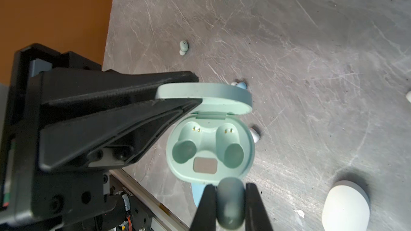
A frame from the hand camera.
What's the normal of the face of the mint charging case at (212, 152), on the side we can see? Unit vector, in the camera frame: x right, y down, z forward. [-0.40, -0.19, -0.90]
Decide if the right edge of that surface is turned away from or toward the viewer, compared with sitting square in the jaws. Toward.
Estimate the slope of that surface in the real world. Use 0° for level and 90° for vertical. 23 deg.
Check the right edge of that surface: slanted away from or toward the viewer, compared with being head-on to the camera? Toward.
